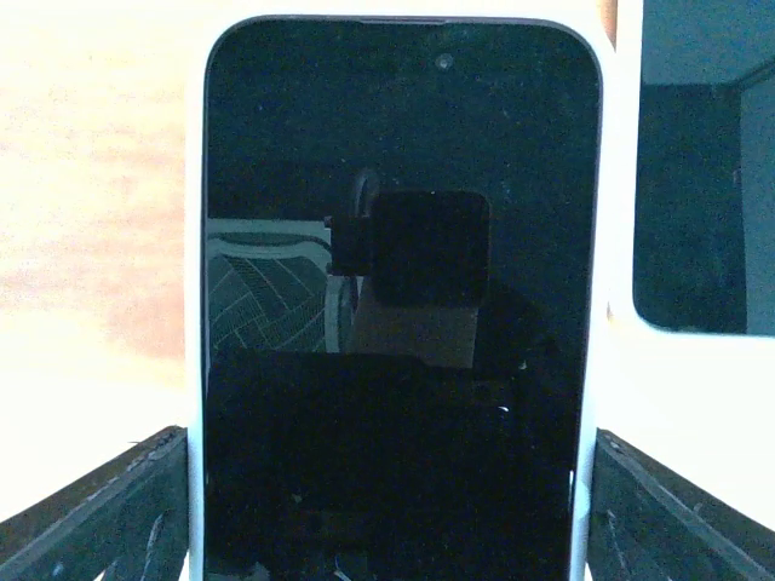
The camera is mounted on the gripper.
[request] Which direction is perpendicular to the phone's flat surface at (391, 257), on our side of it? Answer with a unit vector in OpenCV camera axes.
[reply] x=-0.04, y=0.08, z=-1.00
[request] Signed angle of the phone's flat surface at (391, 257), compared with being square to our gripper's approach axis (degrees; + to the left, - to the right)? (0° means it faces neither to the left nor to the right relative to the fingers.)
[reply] 2
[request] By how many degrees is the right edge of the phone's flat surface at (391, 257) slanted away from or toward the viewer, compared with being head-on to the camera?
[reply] Toward by 2 degrees.
